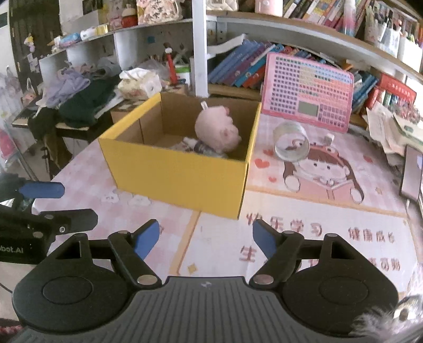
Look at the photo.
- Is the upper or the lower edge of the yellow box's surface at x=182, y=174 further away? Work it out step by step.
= Normal (right, down, forward): [-0.28, 0.64, -0.71]
Result: the lower edge
